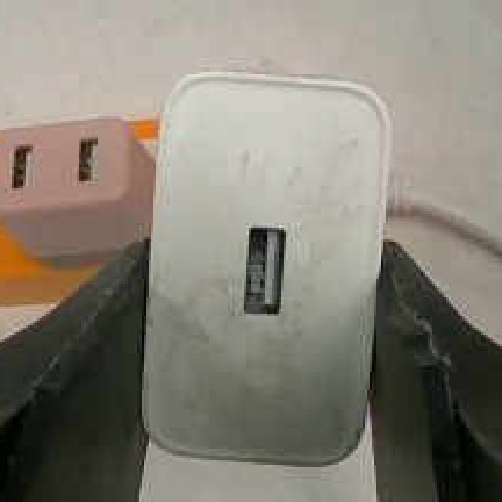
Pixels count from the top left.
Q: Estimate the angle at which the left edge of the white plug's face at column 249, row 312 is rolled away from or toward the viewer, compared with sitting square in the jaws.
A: Toward by 2 degrees.
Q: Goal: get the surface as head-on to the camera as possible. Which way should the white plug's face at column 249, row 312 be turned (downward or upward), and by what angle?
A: Turn it up by 11 degrees.
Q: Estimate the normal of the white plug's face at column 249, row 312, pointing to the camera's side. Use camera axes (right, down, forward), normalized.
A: [-0.02, 0.12, -0.99]
